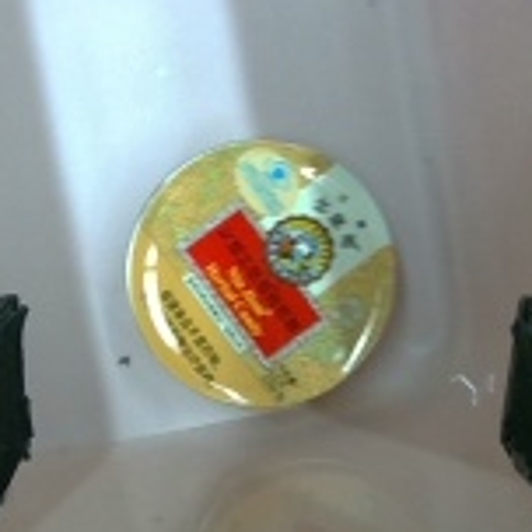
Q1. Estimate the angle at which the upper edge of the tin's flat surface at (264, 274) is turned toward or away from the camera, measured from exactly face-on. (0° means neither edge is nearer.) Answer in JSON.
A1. {"direction": "toward", "degrees": 3}

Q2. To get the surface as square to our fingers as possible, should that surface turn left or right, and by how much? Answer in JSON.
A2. {"turn": "left", "degrees": 2}

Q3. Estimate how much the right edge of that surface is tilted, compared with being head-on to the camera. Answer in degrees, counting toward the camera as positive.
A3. -7

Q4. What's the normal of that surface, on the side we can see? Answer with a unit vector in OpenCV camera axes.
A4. [0.12, 0.04, -0.99]

